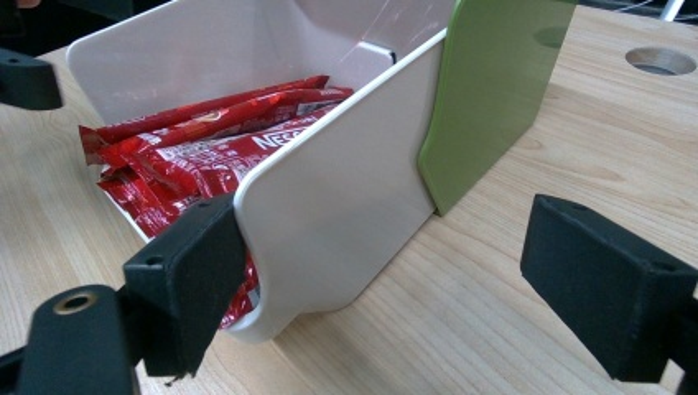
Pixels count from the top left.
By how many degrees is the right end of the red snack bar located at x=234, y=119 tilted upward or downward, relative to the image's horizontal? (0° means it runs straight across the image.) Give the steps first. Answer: Ends: right x=351, y=89; left x=99, y=155
Result: 15 deg up.
